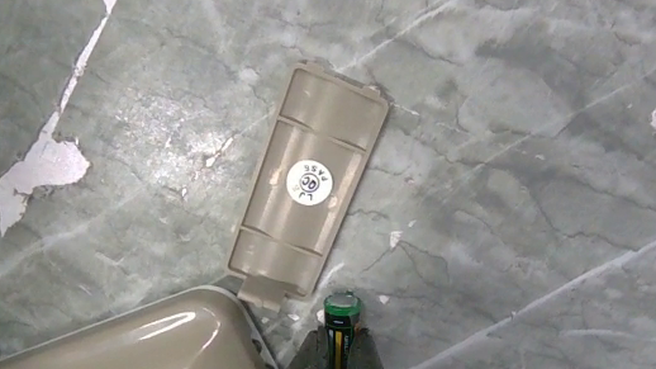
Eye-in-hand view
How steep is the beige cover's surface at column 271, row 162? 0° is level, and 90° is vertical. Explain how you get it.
Normal (right, down, forward): x=-0.07, y=0.26, z=-0.96
Up: x=-0.08, y=0.25, z=-0.96
Result: 1°

